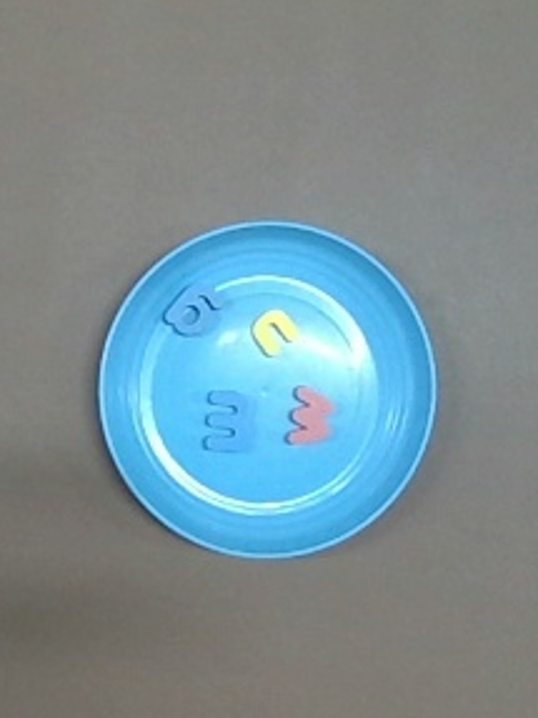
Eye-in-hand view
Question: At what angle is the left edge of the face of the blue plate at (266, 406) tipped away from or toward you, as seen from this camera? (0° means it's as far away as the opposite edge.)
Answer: toward by 3°

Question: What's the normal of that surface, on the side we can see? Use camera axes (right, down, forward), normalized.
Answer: (0.06, -0.03, -1.00)

